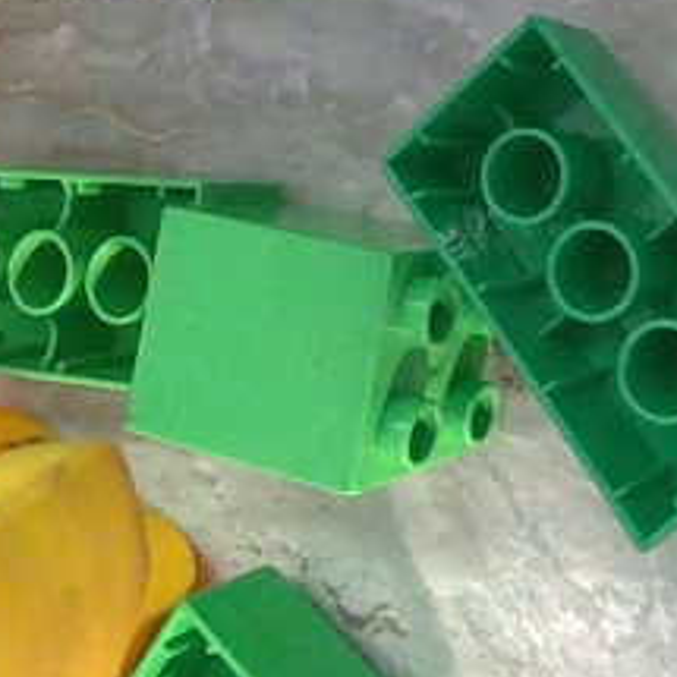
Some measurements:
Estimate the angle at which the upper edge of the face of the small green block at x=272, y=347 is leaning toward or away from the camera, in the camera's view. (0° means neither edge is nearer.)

Toward by 8°

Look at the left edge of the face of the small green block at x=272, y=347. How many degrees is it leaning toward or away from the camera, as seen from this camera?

Away by 37°

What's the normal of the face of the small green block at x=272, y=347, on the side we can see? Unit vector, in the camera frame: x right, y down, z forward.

[-0.57, 0.10, -0.82]

